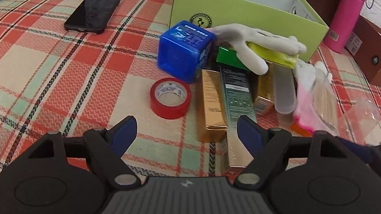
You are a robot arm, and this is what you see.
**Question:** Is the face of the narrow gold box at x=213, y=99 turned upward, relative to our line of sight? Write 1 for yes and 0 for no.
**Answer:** 1

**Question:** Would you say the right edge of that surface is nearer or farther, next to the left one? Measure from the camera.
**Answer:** farther

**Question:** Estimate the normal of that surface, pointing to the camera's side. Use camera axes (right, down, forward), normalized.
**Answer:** [0.23, -0.60, -0.77]

